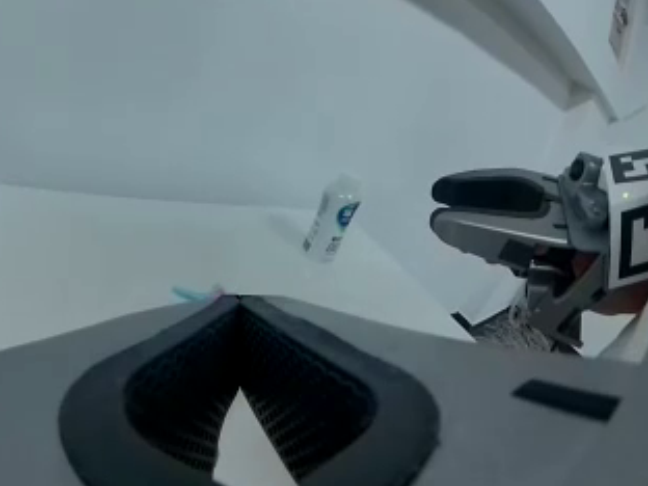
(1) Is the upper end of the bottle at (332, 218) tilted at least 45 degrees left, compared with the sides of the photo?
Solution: No.
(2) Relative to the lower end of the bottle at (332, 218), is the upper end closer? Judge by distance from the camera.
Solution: Yes.
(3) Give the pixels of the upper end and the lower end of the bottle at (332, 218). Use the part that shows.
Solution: (349, 177) and (314, 259)
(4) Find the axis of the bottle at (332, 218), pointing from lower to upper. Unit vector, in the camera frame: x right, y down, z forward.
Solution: [0.38, -0.83, -0.42]
